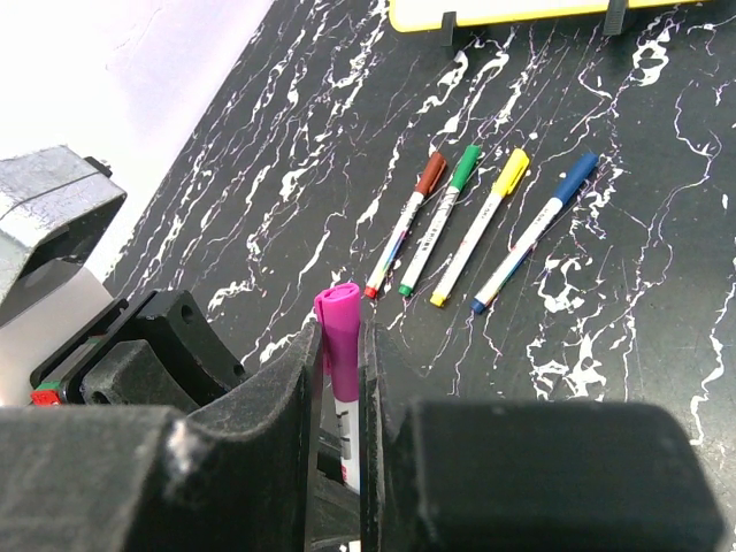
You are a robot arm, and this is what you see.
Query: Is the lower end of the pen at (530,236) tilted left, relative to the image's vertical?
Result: Yes
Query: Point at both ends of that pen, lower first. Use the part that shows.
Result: (474,311) and (593,153)
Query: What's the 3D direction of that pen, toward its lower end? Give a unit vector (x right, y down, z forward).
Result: [-0.61, 0.79, -0.02]
